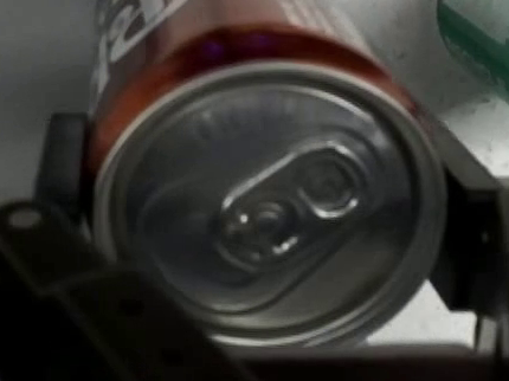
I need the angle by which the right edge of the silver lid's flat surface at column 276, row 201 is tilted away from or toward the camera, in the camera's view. 10 degrees away from the camera
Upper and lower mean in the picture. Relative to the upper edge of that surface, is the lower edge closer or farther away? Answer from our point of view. farther away
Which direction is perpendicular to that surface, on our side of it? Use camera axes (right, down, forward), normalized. [0.14, 0.41, -0.90]
